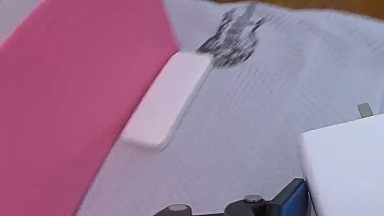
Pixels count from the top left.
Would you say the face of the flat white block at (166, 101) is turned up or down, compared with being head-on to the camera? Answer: Up.
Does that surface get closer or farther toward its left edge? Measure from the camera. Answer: Farther.
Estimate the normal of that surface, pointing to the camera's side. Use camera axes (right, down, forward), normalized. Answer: (-0.41, -0.65, -0.65)
